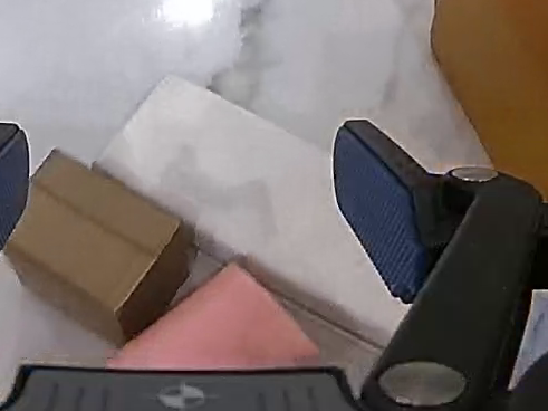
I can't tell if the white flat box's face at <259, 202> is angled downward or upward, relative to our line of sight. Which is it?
up

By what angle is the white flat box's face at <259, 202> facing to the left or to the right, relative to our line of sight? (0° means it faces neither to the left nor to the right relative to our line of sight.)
3 degrees right

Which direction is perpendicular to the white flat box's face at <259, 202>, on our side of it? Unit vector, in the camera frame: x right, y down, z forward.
x=0.06, y=-0.43, z=-0.90

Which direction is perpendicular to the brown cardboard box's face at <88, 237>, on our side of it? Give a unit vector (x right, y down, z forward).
x=0.05, y=-0.40, z=-0.91

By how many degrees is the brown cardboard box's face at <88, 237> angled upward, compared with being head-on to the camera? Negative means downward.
22

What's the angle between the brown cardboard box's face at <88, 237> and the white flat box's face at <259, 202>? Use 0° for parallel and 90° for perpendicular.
2 degrees

